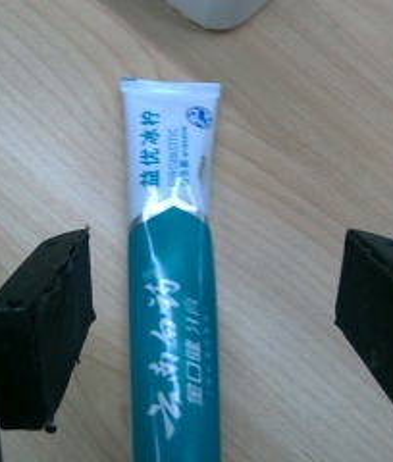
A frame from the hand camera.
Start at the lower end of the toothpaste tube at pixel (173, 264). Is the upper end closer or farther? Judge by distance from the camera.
Farther.

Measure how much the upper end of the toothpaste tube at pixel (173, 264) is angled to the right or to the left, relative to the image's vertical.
To the left by 1°.

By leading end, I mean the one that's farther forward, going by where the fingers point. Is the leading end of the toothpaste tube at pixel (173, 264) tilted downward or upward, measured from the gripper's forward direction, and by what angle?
Upward by 52°.

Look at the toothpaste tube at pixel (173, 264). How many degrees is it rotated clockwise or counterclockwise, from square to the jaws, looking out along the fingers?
Counterclockwise by 2°.

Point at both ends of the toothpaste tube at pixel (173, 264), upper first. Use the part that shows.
(170, 79) and (175, 461)

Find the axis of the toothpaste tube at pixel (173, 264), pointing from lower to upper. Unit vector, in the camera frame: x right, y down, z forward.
x=-0.03, y=-0.94, z=0.35

